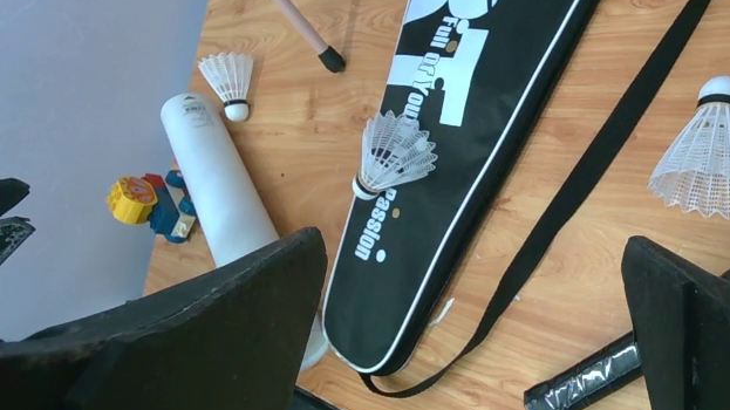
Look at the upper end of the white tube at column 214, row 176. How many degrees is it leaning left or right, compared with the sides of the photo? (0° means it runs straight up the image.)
left by 23 degrees
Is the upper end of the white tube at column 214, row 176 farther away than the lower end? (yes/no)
yes
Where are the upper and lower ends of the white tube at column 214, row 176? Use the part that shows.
column 179, row 94 and column 248, row 254
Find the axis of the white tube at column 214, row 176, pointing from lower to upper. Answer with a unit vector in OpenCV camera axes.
x=-0.43, y=-0.66, z=0.62
